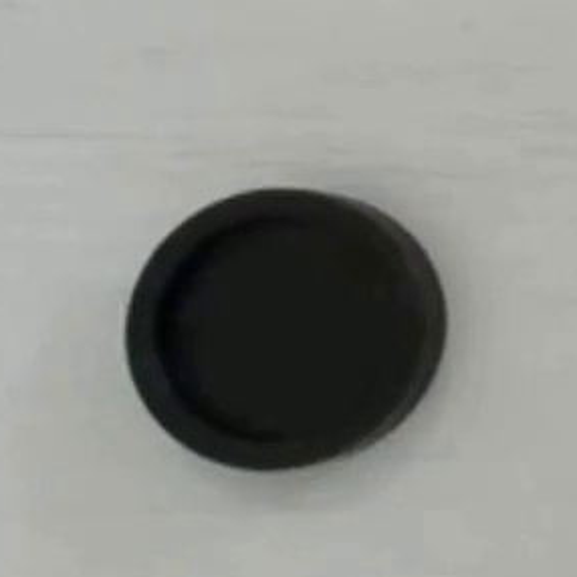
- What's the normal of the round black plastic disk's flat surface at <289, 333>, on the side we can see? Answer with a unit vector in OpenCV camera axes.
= [-0.39, -0.01, -0.92]
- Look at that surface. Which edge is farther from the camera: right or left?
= the left edge
